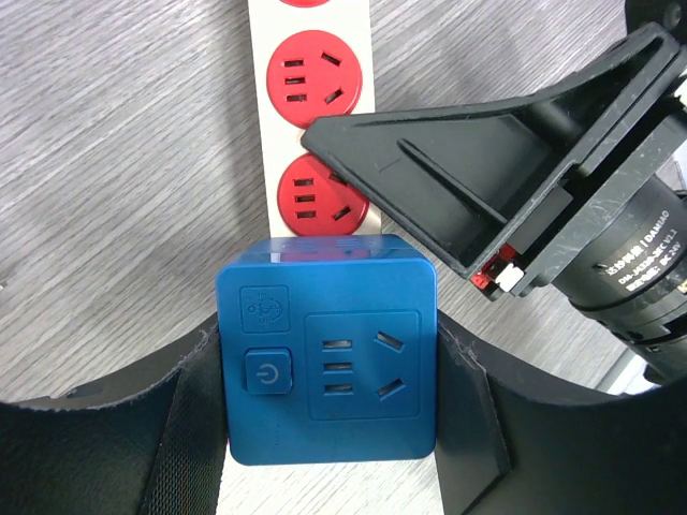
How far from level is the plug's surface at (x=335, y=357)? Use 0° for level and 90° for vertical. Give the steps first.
Normal (right, down, forward): x=0.03, y=0.11, z=-0.99
Up: x=0.43, y=0.13, z=-0.89
Result: 24 deg
